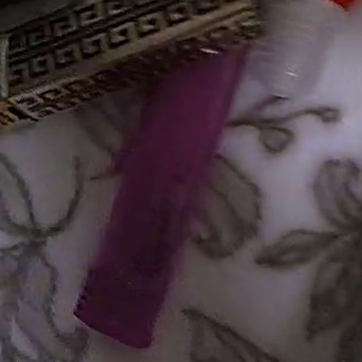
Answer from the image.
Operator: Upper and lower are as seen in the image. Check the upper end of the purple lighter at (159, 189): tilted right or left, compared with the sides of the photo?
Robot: Right.
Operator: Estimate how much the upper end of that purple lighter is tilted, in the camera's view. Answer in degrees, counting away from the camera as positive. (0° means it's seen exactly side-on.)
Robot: -2
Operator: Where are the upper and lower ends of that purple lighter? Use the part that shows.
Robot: (209, 37) and (108, 339)
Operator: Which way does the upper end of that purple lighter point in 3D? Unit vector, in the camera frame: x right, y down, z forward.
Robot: [0.31, -0.95, -0.01]
